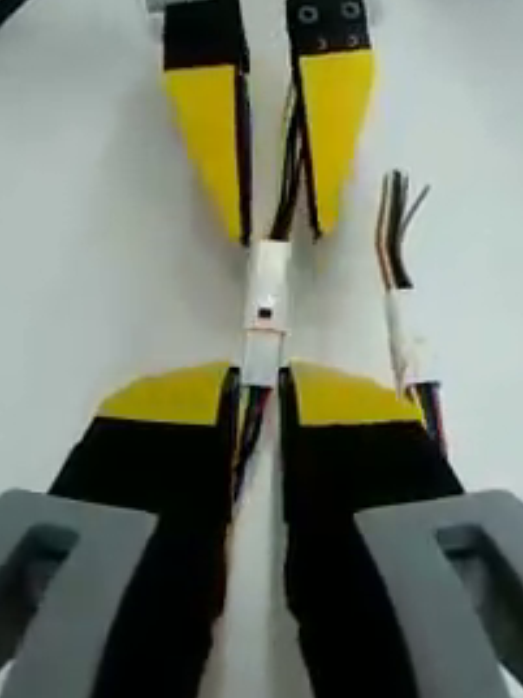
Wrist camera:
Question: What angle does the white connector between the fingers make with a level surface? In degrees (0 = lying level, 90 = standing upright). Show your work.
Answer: Ends: upper x=271, y=240; lower x=261, y=385
Axis, lower to upper (right, down, forward): x=0.07, y=-0.96, z=0.27
Up: x=0.02, y=-0.54, z=-0.84
Result: 17 degrees.

